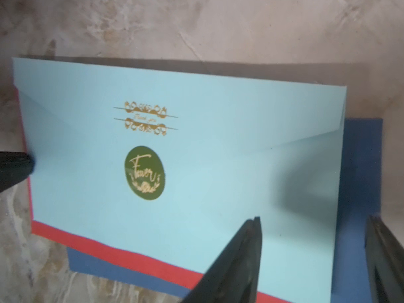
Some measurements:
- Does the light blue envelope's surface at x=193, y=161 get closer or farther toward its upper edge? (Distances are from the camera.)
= Closer.
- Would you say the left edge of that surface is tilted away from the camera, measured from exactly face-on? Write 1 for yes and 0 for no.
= 1
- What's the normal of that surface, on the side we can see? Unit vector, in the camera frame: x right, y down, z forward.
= [-0.61, 0.28, -0.74]
